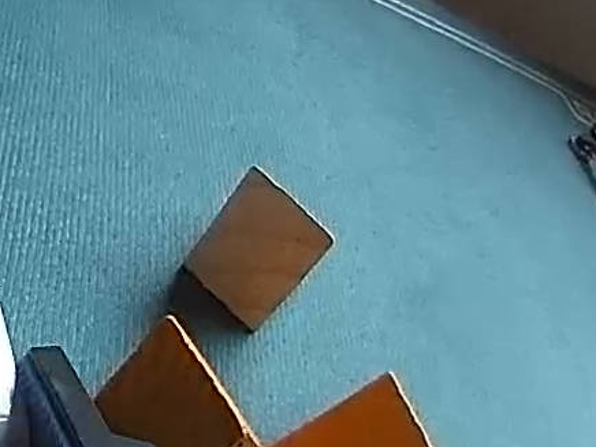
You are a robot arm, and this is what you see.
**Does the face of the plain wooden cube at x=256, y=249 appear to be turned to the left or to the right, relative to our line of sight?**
Left

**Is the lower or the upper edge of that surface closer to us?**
Upper

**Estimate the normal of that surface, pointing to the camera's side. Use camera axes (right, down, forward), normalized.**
x=-0.37, y=0.38, z=-0.85

